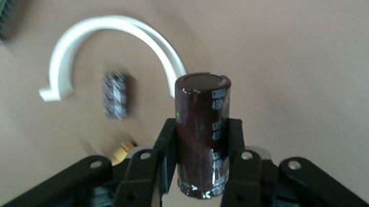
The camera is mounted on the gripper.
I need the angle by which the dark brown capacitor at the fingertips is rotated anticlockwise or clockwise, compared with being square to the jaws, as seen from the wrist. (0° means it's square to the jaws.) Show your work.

Ends: lower (x=202, y=198); upper (x=202, y=73)
Axis, upper to lower (right, down, forward): [0.02, 0.93, 0.36]
Fingers: [0.13, -0.31, 0.94]
Result: 2° clockwise

